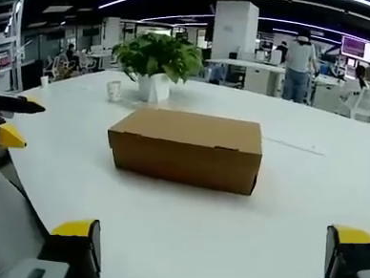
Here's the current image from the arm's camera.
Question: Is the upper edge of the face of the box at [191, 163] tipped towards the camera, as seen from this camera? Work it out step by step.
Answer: Normal (right, down, forward): (-0.30, 0.45, -0.84)
Result: Yes

